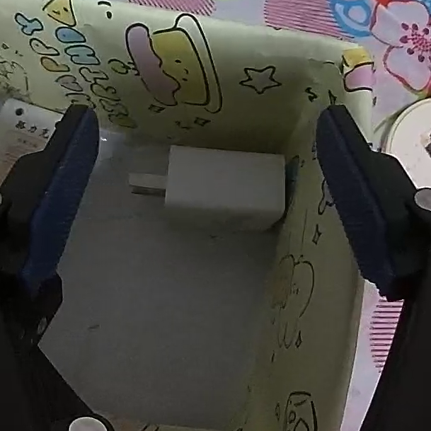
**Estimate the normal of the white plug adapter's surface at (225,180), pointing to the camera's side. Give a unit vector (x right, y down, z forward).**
[0.06, -0.10, -0.99]

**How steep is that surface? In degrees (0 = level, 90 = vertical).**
8°

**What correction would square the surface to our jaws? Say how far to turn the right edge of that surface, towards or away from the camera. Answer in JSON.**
{"turn": "towards", "degrees": 2}

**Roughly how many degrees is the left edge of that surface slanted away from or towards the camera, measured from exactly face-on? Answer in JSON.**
{"direction": "towards", "degrees": 5}

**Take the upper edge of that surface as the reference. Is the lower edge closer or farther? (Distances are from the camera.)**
closer

